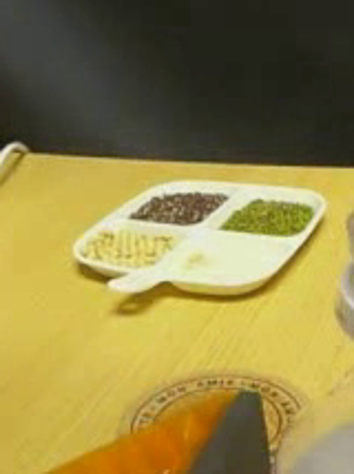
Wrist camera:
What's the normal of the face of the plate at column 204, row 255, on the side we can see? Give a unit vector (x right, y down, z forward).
x=-0.16, y=-0.88, z=-0.45
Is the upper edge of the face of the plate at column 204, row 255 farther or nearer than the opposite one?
Farther
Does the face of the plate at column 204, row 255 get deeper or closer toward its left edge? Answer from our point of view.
Deeper
